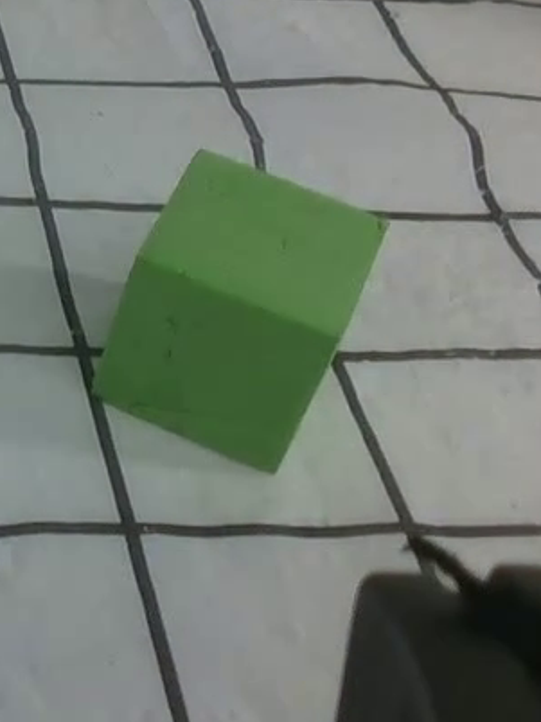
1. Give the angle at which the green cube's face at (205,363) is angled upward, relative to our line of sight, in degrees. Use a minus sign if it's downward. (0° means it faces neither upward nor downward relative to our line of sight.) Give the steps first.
Normal (right, down, forward): x=-0.27, y=0.57, z=-0.78
Result: -37
